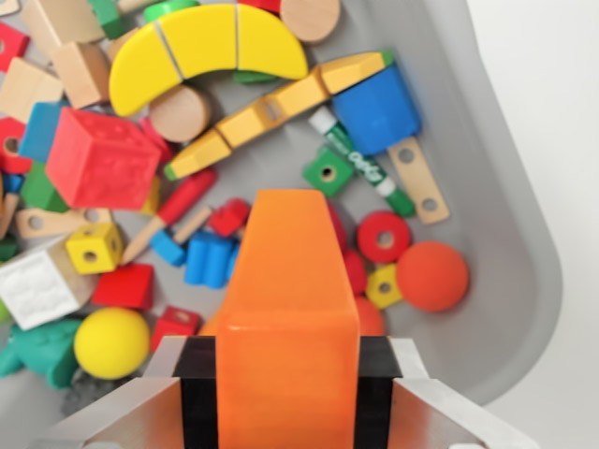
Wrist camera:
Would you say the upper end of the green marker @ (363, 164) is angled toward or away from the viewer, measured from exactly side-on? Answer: Toward the viewer.
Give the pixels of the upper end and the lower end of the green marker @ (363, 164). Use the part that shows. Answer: (315, 113) and (412, 215)
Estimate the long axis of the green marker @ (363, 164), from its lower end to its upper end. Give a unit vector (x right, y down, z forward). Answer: [-0.70, -0.68, -0.21]
